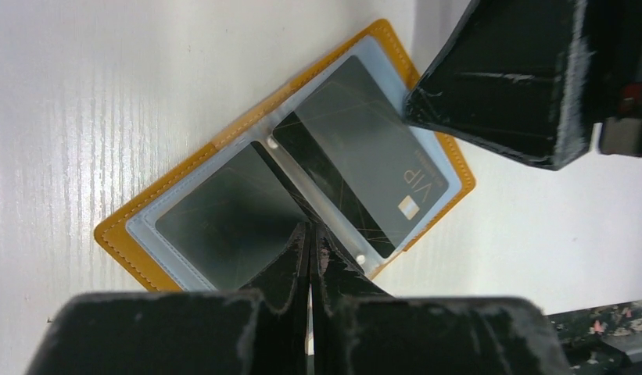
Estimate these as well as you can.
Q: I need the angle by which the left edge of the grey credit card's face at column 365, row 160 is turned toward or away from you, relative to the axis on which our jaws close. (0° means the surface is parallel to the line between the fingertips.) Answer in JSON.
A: {"direction": "toward", "degrees": 19}
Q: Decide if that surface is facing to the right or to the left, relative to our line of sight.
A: Right.
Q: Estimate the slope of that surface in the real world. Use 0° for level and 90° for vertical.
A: 2°.
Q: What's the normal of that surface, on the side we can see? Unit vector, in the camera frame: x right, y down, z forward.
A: x=0.35, y=0.10, z=-0.93
